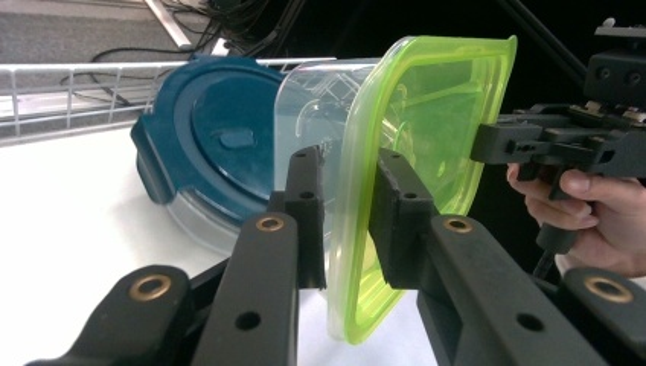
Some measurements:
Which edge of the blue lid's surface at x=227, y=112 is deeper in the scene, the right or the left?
the right edge
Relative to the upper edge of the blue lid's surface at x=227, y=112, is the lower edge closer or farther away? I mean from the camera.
closer
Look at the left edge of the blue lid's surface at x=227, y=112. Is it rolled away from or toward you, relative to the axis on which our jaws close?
toward me
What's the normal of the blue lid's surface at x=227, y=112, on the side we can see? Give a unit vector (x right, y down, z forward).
[0.47, -0.56, -0.68]
